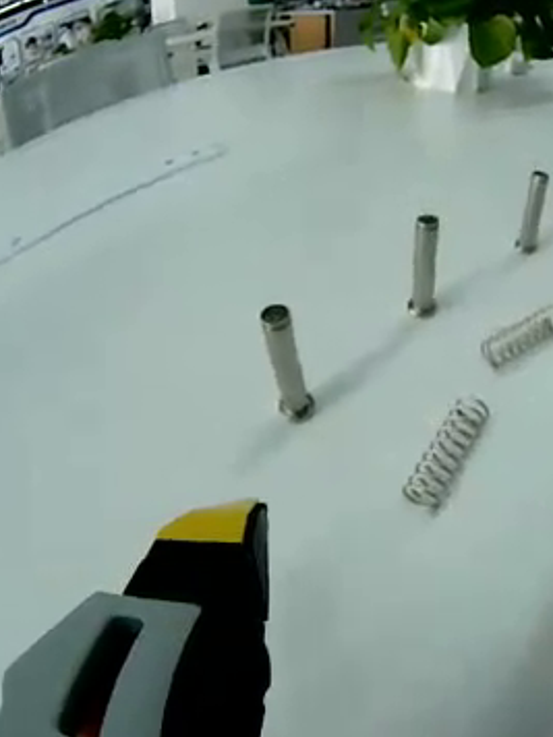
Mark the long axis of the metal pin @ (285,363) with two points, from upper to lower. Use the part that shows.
(271,305) and (301,420)
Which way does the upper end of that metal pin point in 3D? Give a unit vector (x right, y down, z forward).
x=-0.19, y=-0.66, z=-0.72
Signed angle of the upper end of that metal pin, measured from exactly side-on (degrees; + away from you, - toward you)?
-47
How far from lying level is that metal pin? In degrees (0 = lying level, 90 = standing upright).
90 deg.
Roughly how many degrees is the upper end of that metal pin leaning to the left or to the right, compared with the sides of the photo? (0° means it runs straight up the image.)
To the left by 14 deg.
